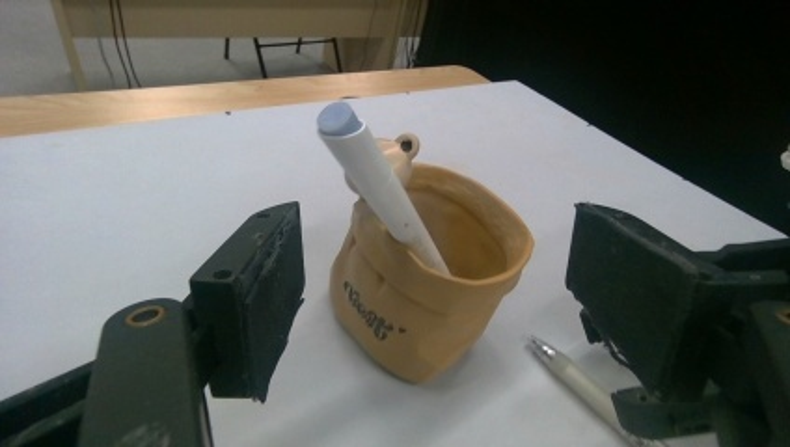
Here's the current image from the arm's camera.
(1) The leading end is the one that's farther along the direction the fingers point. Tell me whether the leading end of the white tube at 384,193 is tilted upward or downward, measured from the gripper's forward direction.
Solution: Downward.
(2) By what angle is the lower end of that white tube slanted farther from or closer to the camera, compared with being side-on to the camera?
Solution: Farther from the camera by 53 degrees.
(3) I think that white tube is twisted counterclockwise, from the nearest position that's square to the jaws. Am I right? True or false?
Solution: True.
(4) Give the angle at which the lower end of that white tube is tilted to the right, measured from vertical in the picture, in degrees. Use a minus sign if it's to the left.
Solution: 35
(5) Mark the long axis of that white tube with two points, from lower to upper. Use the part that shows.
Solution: 442,276 and 324,108
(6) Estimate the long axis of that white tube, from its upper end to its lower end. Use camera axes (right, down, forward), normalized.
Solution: [0.36, 0.49, 0.80]
